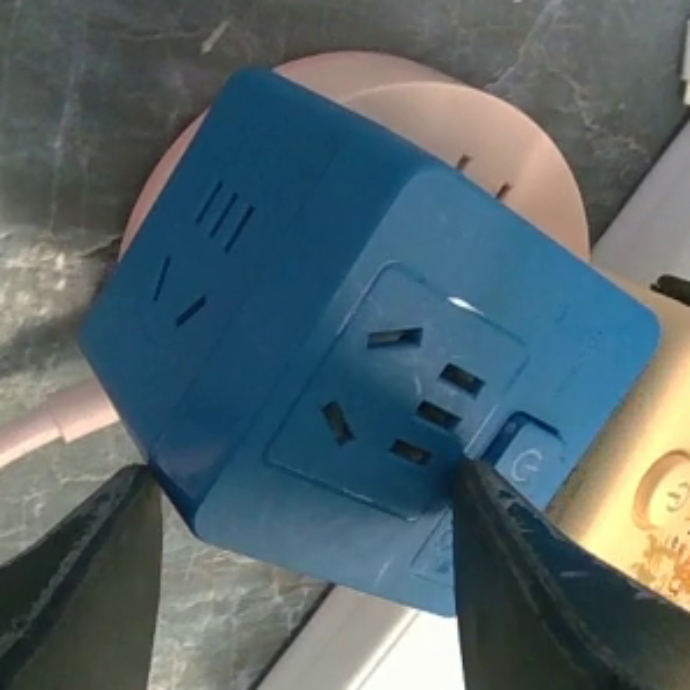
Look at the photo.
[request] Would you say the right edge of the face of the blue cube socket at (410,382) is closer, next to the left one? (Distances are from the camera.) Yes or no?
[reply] No
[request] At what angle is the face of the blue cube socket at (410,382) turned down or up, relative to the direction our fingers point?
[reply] 23 degrees up
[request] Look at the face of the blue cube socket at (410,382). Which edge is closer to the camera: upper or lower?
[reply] Upper
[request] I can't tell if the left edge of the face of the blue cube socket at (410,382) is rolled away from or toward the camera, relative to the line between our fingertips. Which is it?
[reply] Toward
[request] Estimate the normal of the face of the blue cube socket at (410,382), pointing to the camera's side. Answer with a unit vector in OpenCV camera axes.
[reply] x=0.45, y=0.40, z=-0.80
